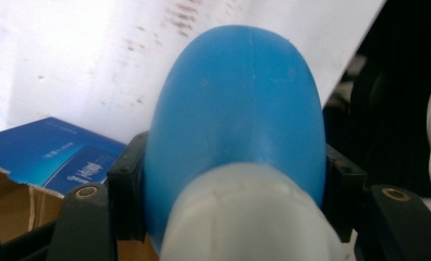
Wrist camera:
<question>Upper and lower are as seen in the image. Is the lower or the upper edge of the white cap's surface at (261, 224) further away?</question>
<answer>upper</answer>
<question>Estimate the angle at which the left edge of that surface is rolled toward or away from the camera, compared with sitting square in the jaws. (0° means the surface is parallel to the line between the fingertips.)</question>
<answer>2° away</answer>
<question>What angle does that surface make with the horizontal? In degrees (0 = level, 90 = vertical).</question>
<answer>48°</answer>
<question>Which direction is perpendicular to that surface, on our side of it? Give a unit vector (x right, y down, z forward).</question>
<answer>(0.03, -0.52, -0.85)</answer>
